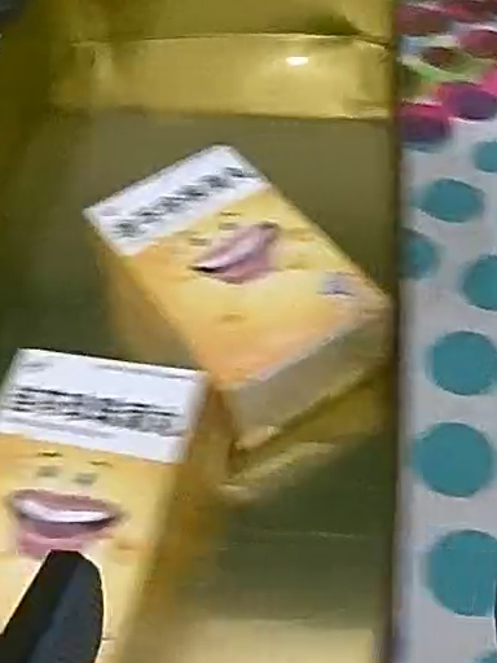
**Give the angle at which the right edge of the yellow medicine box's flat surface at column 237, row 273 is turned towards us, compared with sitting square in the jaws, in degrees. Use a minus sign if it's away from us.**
3

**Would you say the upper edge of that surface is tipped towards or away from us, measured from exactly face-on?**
Away.

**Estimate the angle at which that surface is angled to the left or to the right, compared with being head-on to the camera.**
8° left.

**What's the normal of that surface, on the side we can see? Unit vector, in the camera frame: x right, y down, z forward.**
(-0.09, -0.62, -0.78)

